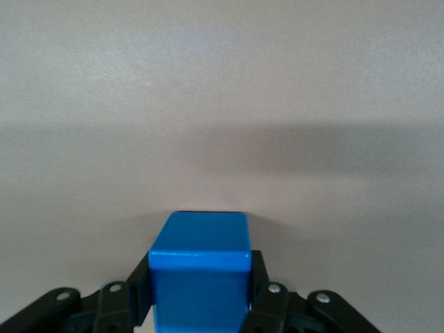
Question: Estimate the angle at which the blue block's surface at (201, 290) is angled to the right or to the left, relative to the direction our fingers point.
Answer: Left by 2 deg.

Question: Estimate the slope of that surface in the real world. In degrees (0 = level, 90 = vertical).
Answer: 3 deg.

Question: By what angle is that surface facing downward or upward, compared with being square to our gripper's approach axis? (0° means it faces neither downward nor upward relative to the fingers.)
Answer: Down by 5 deg.

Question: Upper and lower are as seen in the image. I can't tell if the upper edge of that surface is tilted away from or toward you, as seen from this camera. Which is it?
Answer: Toward.

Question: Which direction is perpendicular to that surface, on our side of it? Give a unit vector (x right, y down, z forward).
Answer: x=-0.02, y=0.20, z=-0.98

